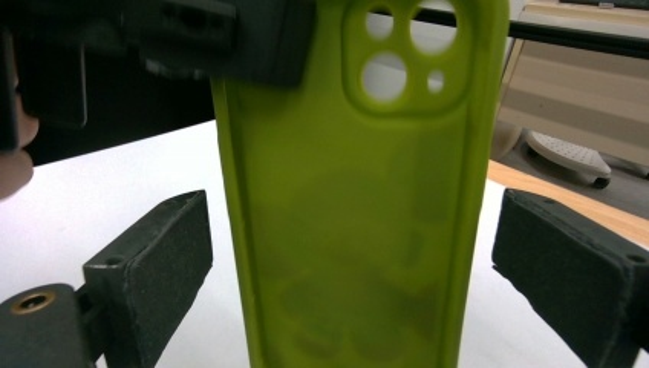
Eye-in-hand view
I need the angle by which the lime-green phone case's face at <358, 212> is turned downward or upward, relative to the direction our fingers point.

Down by 2°.

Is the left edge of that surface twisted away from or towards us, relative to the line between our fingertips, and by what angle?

Away by 7°.

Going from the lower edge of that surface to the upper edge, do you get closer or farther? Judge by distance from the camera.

Closer.

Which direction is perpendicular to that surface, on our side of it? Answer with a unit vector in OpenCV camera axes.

x=-0.12, y=0.33, z=-0.94

